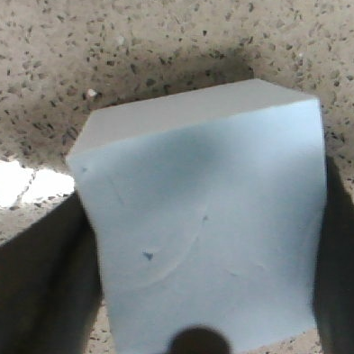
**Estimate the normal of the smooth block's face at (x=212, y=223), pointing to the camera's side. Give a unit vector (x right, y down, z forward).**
(0.11, 0.31, -0.94)

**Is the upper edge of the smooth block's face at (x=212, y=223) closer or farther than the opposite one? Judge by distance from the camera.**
Closer

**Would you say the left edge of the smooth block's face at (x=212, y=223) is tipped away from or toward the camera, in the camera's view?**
Toward the camera

